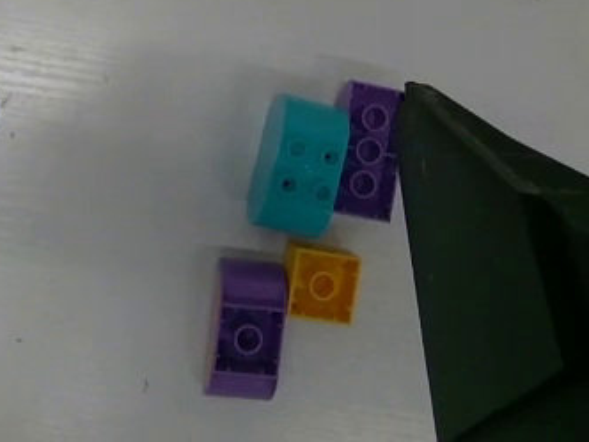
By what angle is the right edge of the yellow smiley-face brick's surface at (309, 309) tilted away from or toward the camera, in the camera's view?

15 degrees away from the camera

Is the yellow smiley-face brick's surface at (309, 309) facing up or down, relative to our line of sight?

down

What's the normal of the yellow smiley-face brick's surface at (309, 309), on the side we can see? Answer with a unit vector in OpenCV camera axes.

(0.23, 0.11, -0.97)

